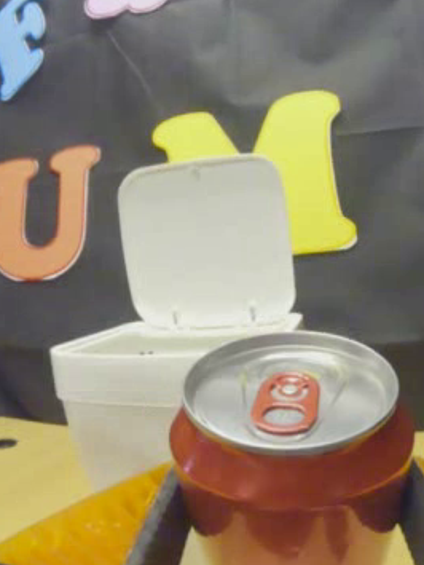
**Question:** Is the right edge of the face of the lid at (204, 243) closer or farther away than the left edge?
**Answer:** Closer

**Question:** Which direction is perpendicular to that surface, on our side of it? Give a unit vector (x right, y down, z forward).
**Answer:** (-0.30, 0.16, -0.94)

